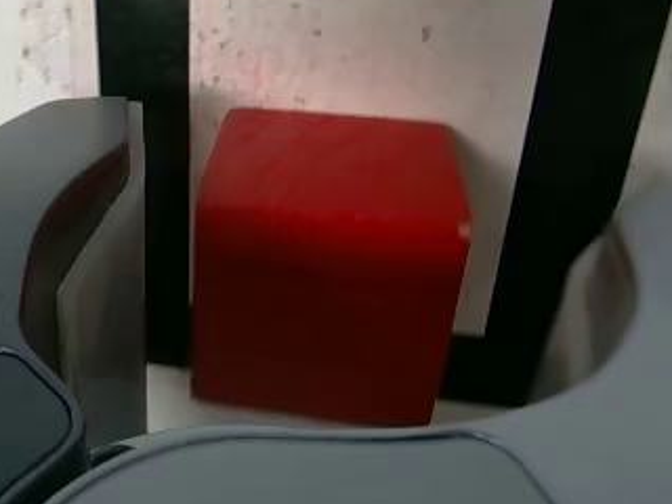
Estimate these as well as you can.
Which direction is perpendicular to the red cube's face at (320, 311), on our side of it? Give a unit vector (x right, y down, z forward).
x=0.00, y=0.47, z=-0.88
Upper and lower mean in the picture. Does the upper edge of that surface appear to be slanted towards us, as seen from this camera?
Yes
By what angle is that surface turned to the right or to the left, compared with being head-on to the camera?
1° left
